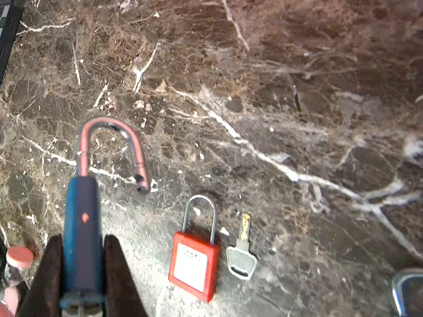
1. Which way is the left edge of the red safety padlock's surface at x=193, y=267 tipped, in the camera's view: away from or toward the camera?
Away from the camera.
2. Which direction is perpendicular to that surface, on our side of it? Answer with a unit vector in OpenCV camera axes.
(-0.23, -0.10, -0.97)
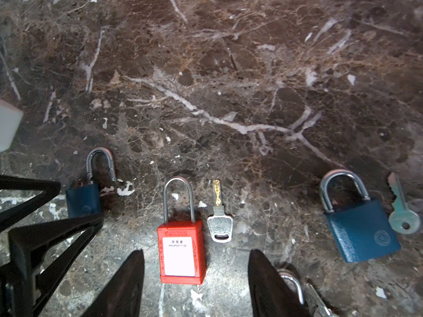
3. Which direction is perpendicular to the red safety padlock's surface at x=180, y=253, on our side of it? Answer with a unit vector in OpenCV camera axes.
(-0.17, -0.03, -0.98)
